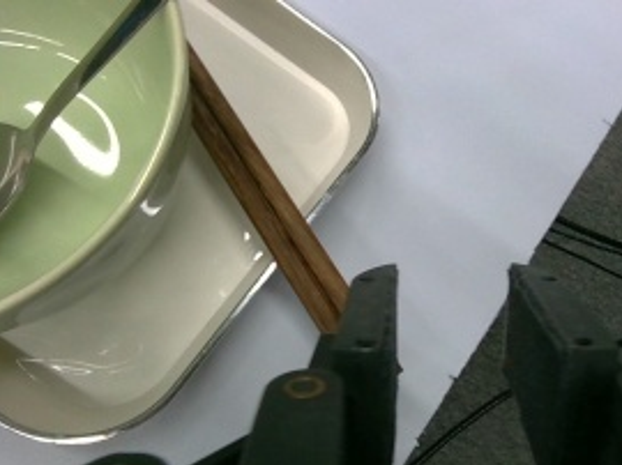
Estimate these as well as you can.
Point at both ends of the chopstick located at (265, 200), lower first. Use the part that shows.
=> (344, 325) and (174, 54)
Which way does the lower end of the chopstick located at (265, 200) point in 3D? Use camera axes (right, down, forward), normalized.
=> x=0.51, y=0.82, z=-0.28
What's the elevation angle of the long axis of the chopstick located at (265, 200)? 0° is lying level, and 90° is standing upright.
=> 2 degrees
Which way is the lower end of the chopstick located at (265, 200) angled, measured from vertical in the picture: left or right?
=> Right
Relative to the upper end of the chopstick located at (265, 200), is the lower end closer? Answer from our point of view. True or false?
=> True
